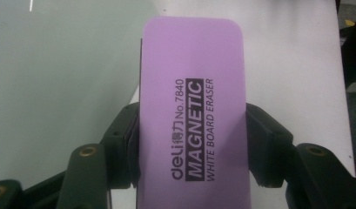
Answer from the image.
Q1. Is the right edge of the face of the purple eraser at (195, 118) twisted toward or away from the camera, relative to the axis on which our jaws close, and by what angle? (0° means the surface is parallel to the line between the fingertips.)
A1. Away from the camera by 3°.

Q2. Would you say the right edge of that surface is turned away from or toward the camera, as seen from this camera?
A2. Away from the camera.

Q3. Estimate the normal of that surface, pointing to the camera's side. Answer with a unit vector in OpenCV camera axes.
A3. [0.08, -0.14, -0.99]

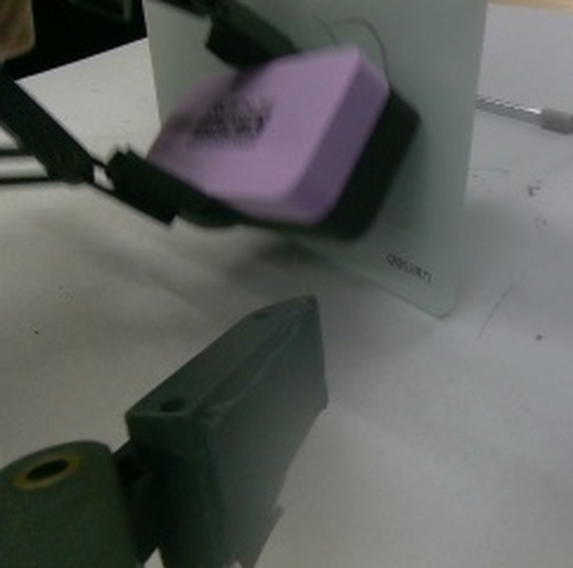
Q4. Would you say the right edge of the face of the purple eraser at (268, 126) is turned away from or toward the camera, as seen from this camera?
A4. Toward the camera.

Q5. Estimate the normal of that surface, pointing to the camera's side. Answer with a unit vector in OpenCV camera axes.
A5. [-0.74, -0.39, -0.55]

